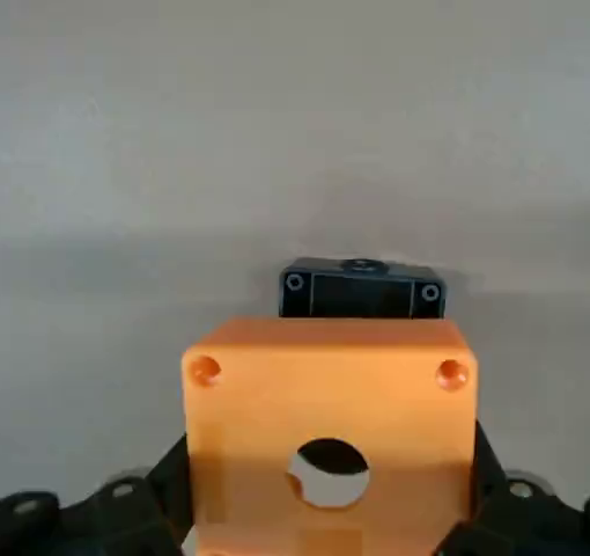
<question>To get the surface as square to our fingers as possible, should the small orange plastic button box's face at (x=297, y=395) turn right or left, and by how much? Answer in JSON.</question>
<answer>{"turn": "none", "degrees": 0}</answer>
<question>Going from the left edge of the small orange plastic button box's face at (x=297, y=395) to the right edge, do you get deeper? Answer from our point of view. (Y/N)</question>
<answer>N</answer>
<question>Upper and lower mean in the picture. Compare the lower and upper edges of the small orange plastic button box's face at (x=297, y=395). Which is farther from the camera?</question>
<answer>lower</answer>
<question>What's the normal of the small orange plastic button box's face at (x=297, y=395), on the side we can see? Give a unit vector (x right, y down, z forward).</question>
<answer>[-0.18, 0.11, -0.98]</answer>
